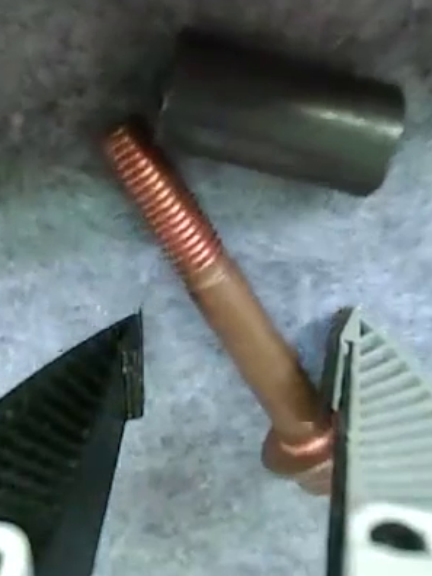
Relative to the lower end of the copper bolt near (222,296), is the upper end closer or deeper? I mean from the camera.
Closer.

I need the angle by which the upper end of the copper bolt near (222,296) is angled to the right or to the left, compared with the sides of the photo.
To the left by 31°.

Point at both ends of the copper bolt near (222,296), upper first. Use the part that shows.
(120,126) and (334,481)

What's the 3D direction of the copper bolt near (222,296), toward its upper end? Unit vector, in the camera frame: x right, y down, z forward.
(-0.48, -0.79, -0.39)

